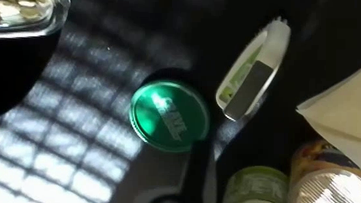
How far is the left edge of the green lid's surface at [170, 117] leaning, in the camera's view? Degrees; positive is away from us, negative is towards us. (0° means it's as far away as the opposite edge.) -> 16
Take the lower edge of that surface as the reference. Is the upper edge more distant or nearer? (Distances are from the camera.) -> Nearer
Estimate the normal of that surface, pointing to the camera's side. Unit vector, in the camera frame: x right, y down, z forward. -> (-0.22, 0.47, -0.86)
